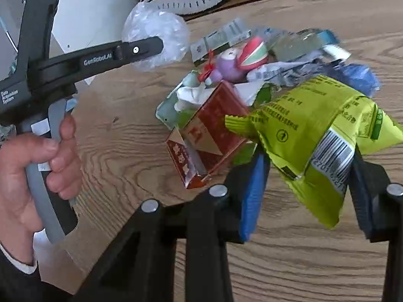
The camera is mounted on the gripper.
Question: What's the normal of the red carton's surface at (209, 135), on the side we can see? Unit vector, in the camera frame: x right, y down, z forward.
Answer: [-0.63, -0.08, -0.77]

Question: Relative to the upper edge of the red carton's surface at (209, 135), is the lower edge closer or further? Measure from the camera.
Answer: closer

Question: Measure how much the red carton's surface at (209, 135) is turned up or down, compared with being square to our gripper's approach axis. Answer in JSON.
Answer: {"direction": "up", "degrees": 33}

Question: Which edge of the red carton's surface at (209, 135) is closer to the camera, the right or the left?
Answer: right

